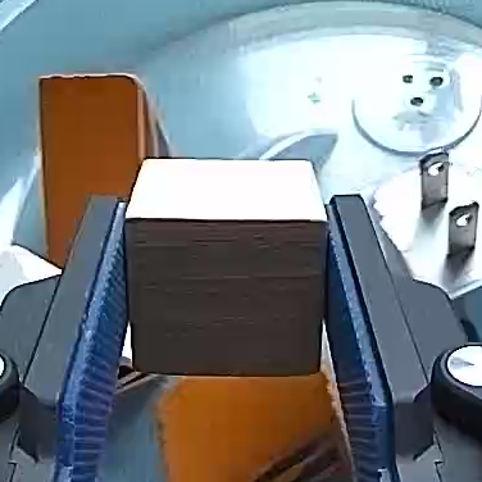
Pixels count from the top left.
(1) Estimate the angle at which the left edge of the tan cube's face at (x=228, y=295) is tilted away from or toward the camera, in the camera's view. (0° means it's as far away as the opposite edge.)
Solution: toward by 1 deg
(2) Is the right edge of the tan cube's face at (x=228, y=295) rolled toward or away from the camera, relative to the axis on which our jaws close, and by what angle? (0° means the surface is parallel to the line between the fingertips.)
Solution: away by 1 deg
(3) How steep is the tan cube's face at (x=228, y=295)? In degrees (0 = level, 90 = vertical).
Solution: 58 deg
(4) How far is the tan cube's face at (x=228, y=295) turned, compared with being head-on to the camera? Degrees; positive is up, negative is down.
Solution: -29
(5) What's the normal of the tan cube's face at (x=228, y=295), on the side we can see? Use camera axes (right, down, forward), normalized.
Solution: x=0.02, y=0.43, z=-0.90
